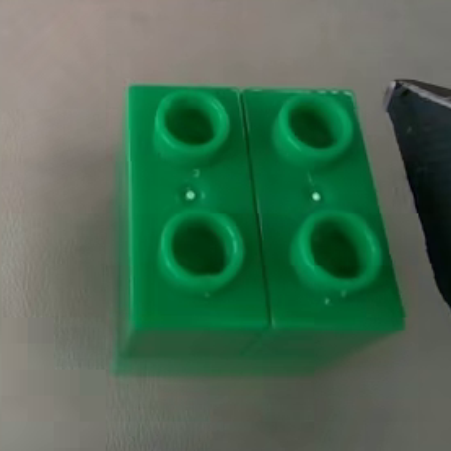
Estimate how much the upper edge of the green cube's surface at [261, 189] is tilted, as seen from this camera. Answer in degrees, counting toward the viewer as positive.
-21

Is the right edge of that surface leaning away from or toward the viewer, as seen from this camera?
away from the viewer

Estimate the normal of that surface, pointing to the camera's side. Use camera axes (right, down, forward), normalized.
(0.15, -0.30, -0.94)

